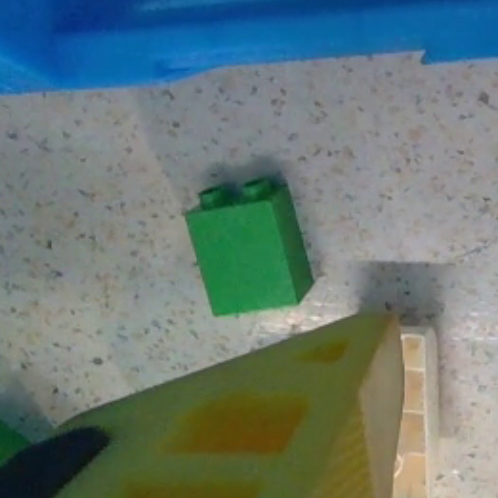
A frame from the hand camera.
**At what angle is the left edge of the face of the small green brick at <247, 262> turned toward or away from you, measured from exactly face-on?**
26° away

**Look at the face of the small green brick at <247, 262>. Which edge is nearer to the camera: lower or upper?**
upper

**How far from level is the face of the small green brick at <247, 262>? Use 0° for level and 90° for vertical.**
1°

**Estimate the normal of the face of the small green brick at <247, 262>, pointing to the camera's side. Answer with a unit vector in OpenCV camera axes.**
[-0.40, 0.37, -0.84]

